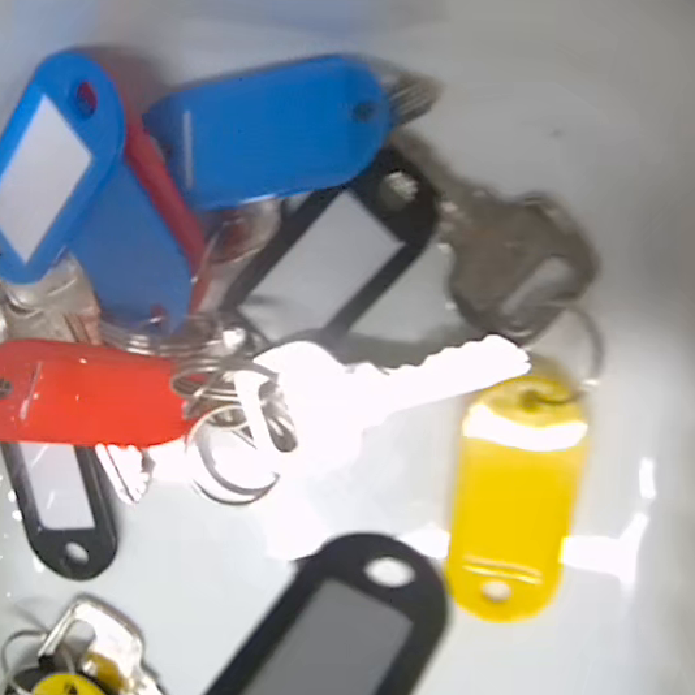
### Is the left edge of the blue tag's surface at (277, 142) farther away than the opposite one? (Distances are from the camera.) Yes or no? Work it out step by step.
Normal (right, down, forward): (-0.09, 0.10, -0.99)
Result: yes

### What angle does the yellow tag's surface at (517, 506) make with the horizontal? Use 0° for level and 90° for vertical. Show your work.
Normal (right, down, forward): (-0.10, 0.28, -0.95)
Up: (-0.09, 0.26, -0.96)
Result: 1 degree

